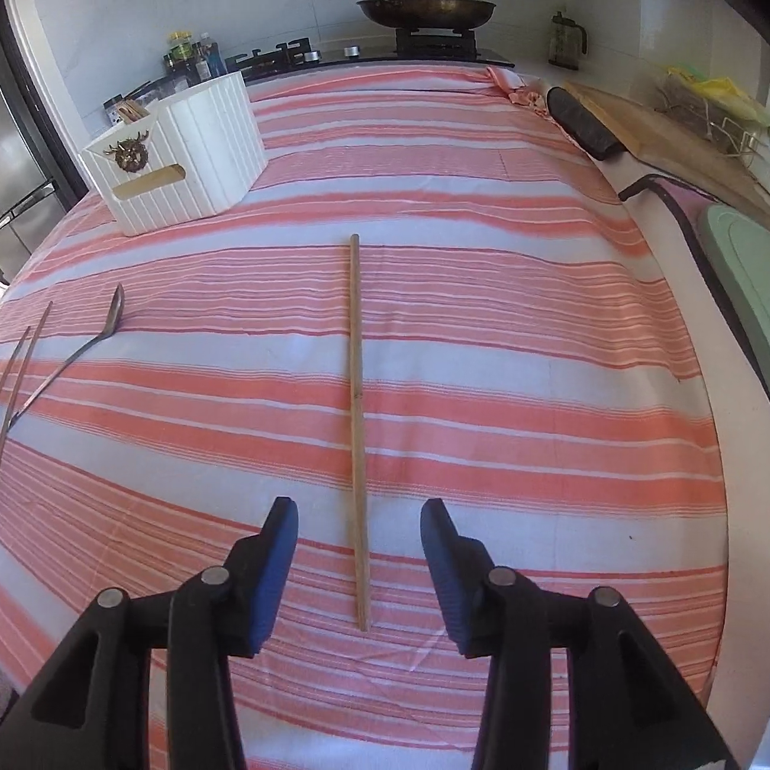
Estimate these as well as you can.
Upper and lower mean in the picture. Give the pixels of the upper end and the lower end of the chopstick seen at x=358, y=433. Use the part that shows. x=352, y=234 and x=363, y=631
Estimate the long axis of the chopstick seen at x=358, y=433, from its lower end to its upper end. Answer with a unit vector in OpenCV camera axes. (-0.06, -0.85, 0.53)
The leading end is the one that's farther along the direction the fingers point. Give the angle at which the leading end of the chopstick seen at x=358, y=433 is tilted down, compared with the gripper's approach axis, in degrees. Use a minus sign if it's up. -47
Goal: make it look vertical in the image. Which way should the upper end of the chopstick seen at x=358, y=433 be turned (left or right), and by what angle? Turn it 2° right
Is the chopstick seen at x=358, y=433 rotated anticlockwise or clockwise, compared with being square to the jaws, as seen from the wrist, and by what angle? 2° anticlockwise
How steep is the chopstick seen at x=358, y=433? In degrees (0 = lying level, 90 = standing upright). 0°
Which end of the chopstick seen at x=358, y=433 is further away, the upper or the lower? Upper
